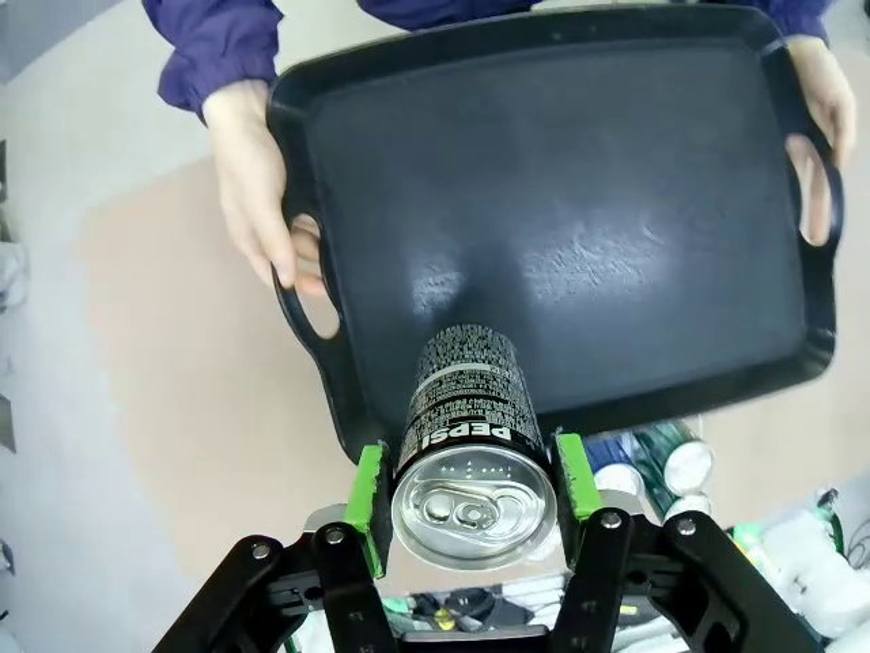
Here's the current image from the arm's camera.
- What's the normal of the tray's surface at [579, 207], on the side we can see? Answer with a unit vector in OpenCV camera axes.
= [-0.10, 0.19, -0.98]
